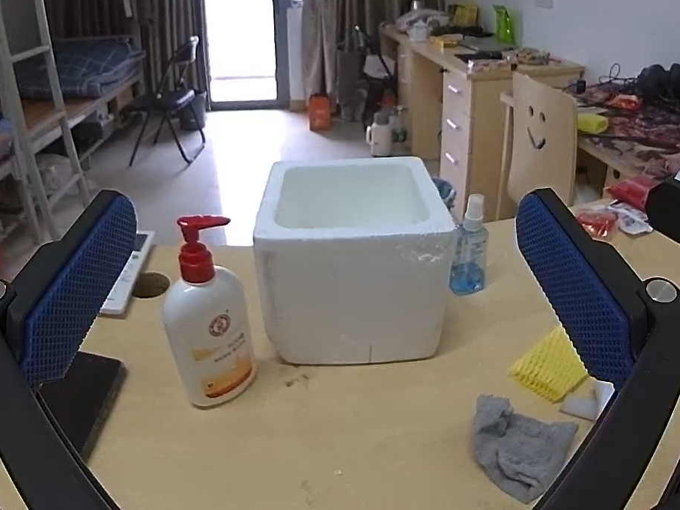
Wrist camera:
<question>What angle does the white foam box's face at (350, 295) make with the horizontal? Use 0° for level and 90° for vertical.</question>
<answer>90 degrees</answer>
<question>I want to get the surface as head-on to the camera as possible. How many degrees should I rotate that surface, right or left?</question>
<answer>turn it left by 4 degrees</answer>
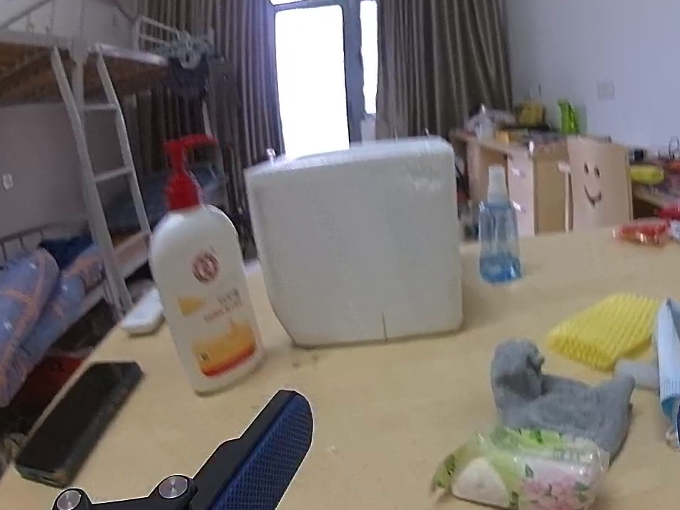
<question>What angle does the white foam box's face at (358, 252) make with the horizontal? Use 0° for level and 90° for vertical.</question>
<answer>90 degrees</answer>
